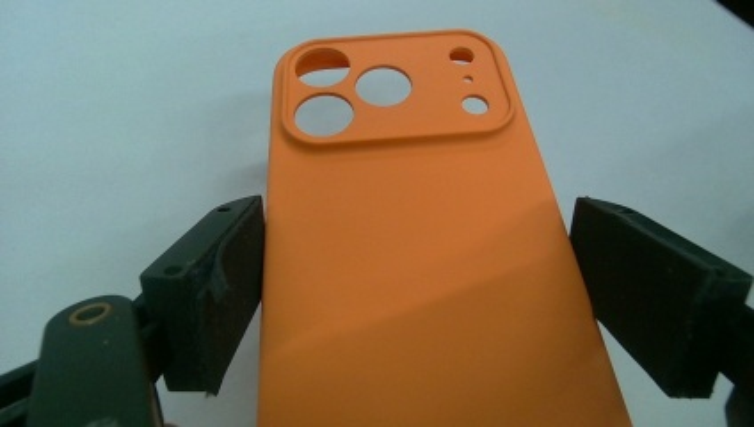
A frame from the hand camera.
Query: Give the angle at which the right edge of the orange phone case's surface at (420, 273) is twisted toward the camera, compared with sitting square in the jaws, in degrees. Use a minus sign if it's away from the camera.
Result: 0
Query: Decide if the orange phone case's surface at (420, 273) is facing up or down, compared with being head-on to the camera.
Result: up
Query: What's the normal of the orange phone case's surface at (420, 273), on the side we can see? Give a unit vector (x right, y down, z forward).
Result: x=0.00, y=-0.43, z=-0.90
